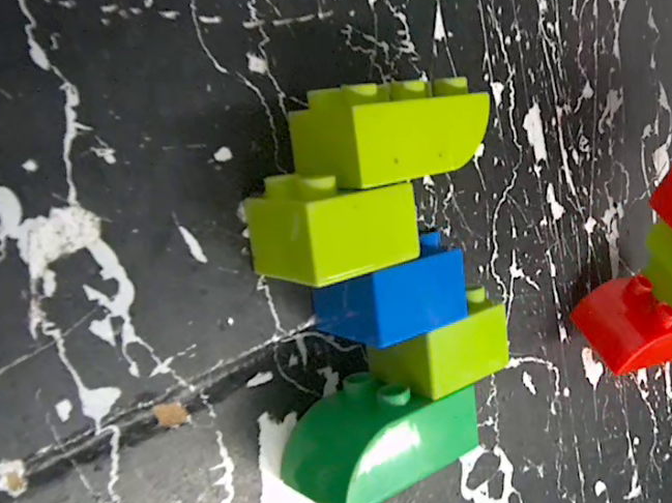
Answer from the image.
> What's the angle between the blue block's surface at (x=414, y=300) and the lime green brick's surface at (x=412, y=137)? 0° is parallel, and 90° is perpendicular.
2 degrees.
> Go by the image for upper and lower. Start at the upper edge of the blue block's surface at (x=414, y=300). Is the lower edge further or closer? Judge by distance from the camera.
Further.
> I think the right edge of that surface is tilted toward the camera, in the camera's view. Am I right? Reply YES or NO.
NO
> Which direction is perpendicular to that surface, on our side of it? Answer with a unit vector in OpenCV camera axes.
[0.52, 0.09, -0.85]
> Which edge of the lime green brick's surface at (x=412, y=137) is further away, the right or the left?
The right edge.
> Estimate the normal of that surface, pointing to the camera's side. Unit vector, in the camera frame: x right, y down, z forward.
[0.54, 0.11, -0.83]
